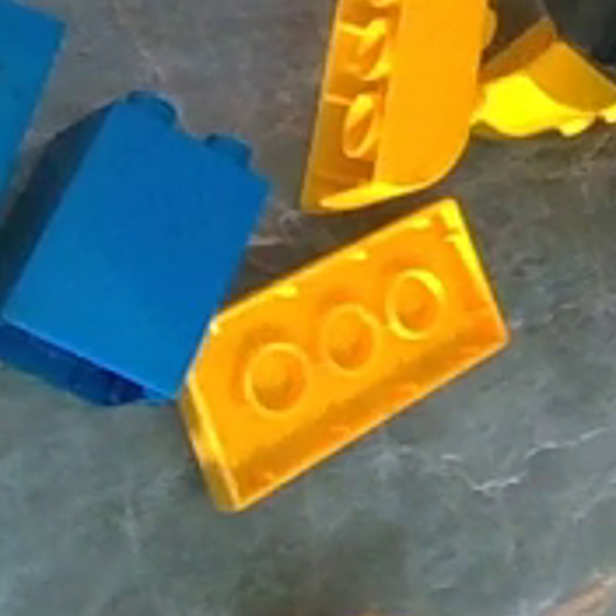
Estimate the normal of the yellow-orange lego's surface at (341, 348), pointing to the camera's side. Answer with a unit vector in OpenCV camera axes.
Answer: [0.48, -0.03, -0.88]
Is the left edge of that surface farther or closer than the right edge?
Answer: Closer
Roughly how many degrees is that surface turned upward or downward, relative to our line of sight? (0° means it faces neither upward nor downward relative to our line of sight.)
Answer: 1 degree up
